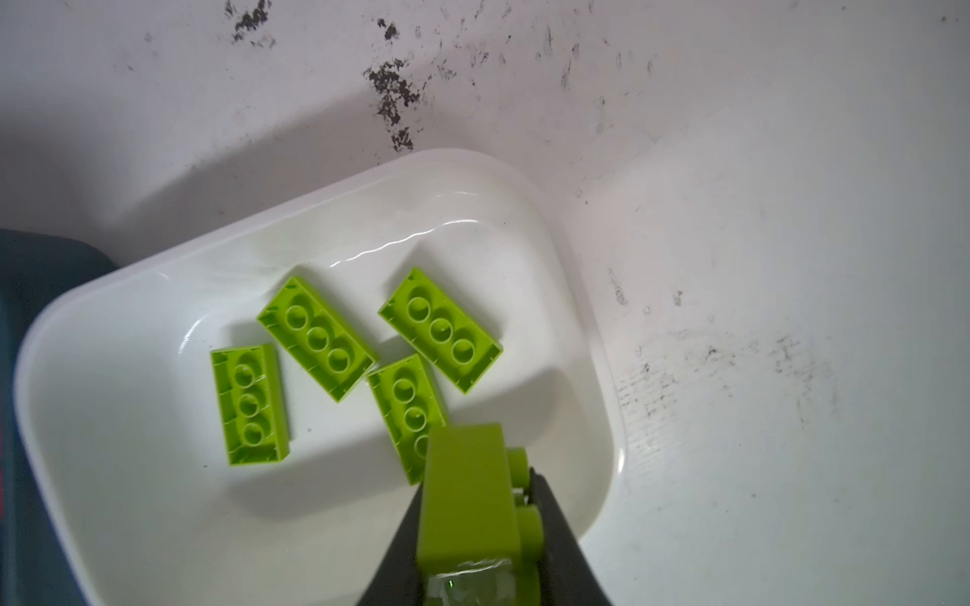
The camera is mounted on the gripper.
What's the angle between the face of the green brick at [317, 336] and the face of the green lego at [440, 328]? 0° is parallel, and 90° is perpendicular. 3 deg.
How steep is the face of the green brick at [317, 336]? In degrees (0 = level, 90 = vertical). 3 deg.
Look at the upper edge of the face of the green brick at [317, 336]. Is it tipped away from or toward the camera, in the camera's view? Toward.
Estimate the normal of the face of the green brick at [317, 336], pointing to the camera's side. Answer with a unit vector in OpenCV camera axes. (0.00, 0.11, -0.99)
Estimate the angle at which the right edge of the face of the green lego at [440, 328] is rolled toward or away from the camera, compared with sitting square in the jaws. 4 deg toward.
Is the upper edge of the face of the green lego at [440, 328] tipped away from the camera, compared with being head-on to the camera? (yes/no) No.
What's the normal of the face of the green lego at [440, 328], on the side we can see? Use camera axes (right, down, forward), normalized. (-0.05, 0.11, -0.99)
